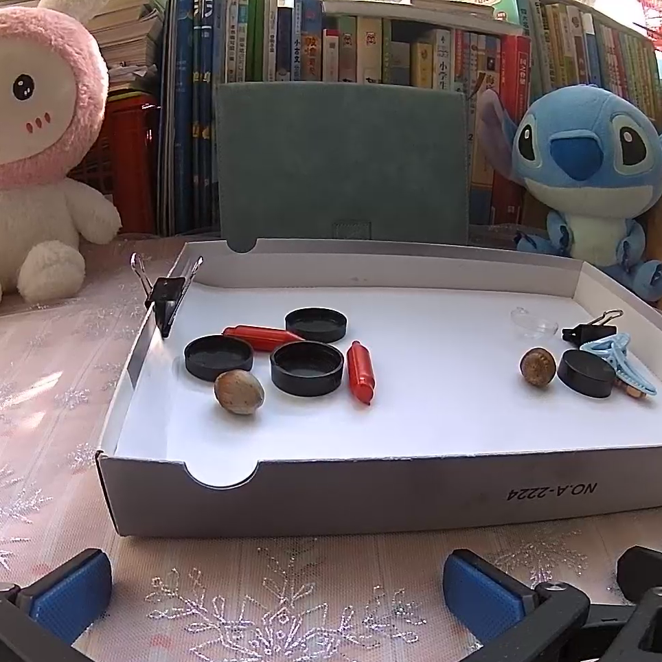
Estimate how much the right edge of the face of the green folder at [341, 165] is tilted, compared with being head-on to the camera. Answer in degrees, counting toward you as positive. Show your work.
Normal (right, down, forward): x=0.17, y=0.21, z=-0.96
Result: -11

